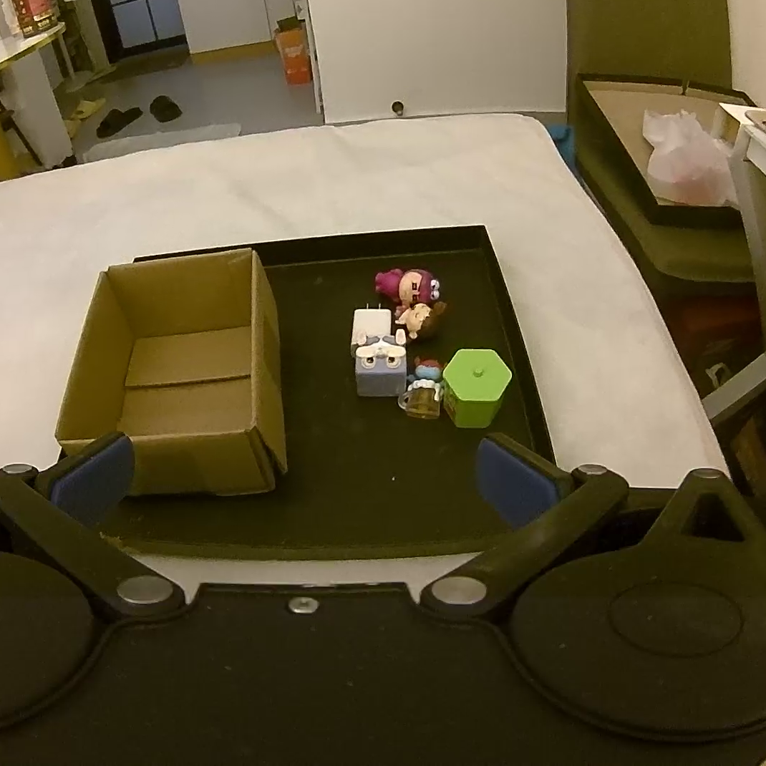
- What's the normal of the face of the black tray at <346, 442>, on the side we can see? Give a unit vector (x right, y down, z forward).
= (-0.03, -0.61, -0.79)
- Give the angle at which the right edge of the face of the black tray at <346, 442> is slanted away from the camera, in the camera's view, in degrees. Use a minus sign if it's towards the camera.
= -5
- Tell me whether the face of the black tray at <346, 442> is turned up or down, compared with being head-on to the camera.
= up
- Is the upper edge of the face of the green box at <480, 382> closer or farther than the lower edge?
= farther
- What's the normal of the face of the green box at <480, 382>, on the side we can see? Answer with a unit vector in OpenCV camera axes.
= (-0.05, -0.57, -0.82)
